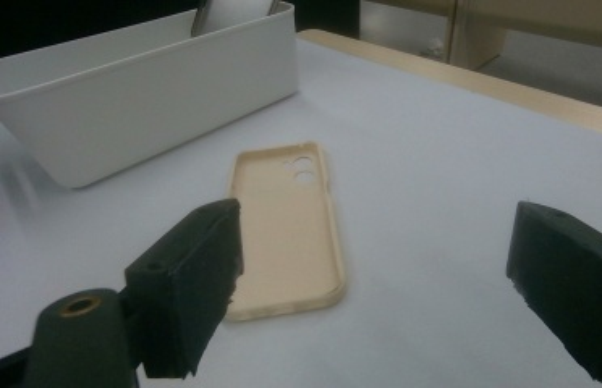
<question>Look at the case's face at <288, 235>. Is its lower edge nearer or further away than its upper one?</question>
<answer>Nearer.</answer>
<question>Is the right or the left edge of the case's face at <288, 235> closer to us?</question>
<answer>Right.</answer>
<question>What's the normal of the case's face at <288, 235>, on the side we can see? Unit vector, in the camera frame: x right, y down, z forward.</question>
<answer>(-0.14, -0.74, -0.66)</answer>
